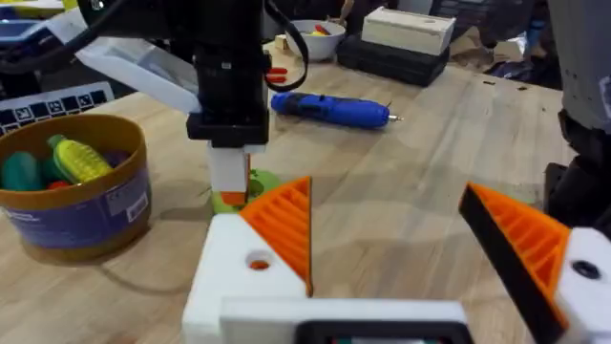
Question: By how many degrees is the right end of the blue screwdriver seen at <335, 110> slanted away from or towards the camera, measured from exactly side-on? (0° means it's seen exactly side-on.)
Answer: 9 degrees towards.

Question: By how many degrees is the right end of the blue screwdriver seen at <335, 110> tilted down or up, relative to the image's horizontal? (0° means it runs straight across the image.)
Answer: 9 degrees down.

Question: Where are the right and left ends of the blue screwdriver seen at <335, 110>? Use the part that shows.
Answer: <401, 121> and <271, 100>

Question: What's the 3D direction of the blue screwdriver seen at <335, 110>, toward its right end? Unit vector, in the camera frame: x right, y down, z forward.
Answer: [0.96, 0.19, -0.21]

